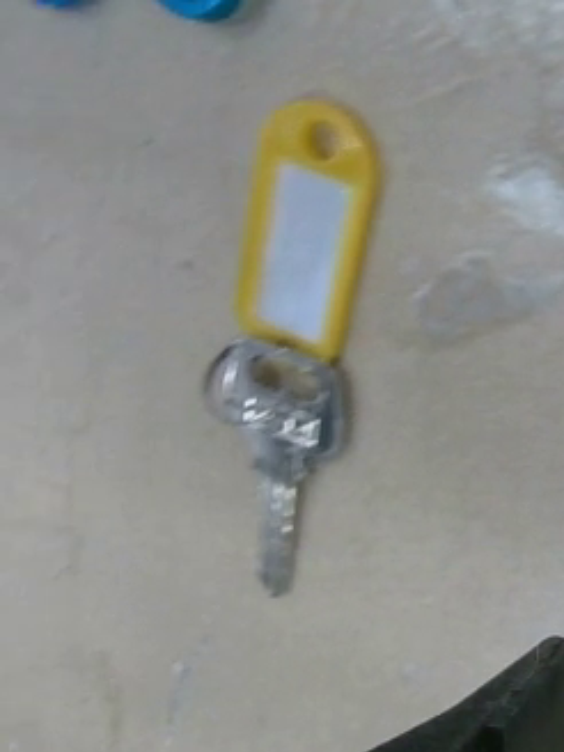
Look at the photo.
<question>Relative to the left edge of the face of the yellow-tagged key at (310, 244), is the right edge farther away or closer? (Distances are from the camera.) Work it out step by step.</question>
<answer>Normal (right, down, forward): x=-0.65, y=0.11, z=-0.75
Result: Closer</answer>
